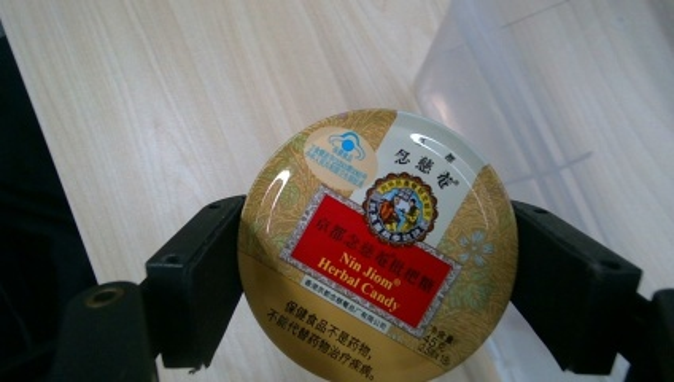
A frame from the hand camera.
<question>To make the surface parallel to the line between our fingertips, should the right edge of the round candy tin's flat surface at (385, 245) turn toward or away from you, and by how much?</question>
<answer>turn it away from me by 2°</answer>
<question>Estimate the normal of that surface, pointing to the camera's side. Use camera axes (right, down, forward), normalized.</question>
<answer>[-0.02, 0.00, -1.00]</answer>
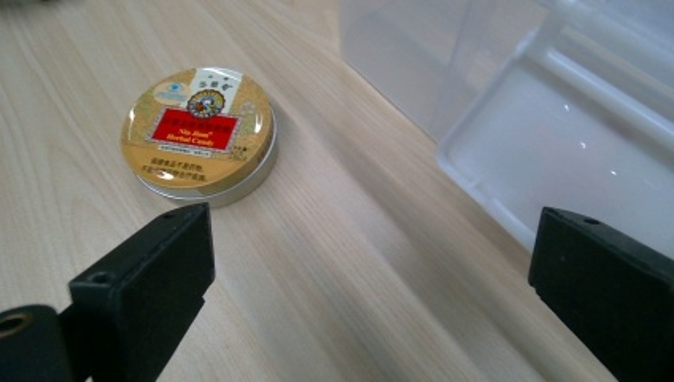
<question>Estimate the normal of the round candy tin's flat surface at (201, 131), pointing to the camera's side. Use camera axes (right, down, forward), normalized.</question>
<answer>[-0.01, -0.45, -0.90]</answer>
